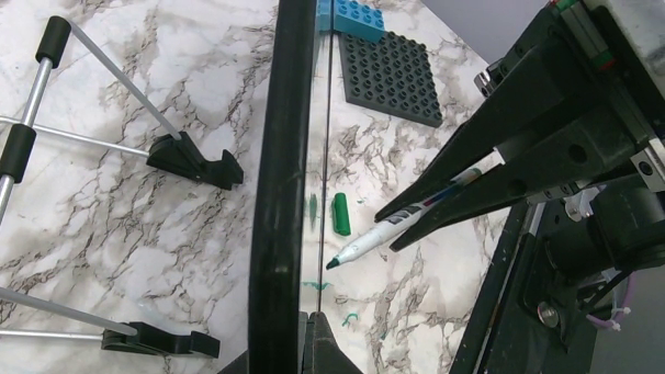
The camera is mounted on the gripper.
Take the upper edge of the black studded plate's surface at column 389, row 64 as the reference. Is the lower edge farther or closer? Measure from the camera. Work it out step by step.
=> Normal (right, down, forward): x=0.44, y=-0.50, z=-0.74
Result: Closer
